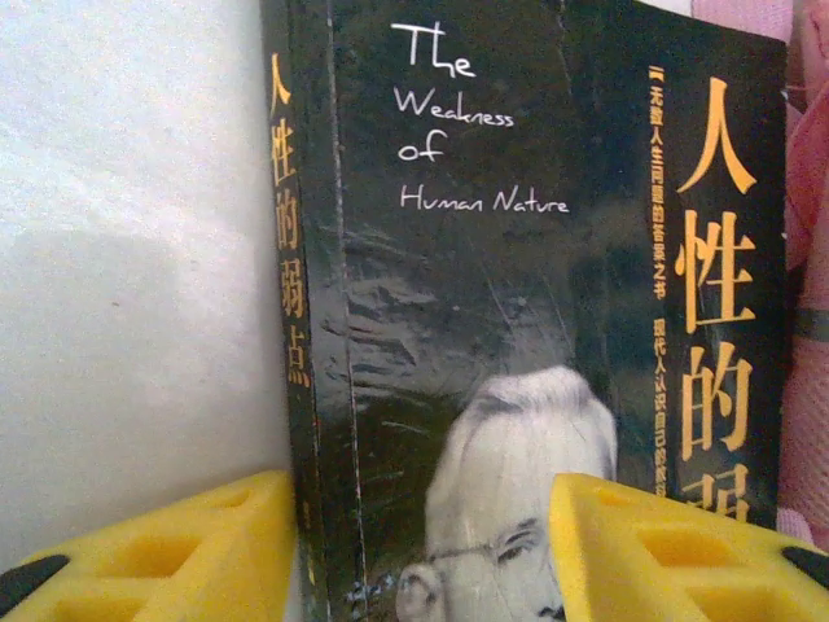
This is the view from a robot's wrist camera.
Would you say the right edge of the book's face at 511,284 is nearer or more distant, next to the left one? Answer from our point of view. More distant.
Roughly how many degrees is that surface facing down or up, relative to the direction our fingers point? Up by 24°.
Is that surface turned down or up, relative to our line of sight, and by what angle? 0°.
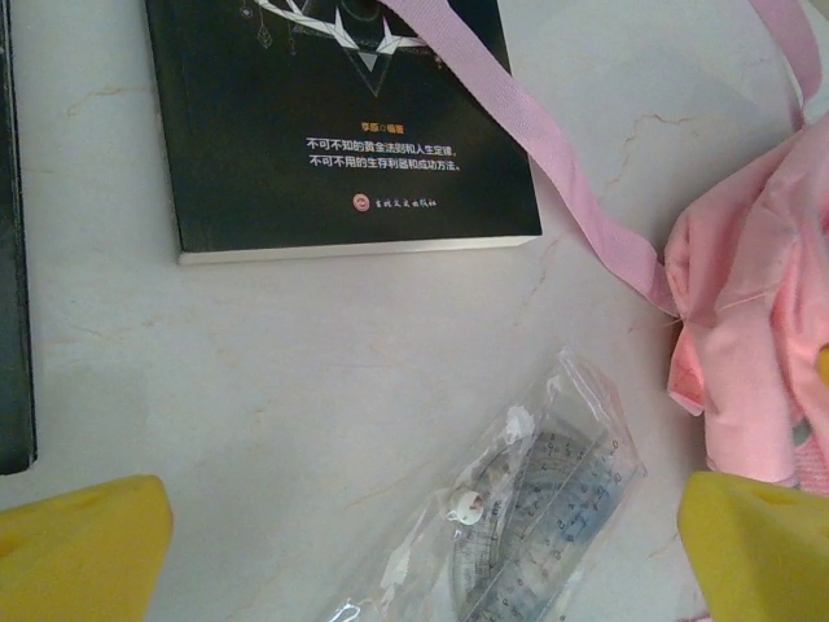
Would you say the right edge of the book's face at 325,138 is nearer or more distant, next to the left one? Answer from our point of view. More distant.
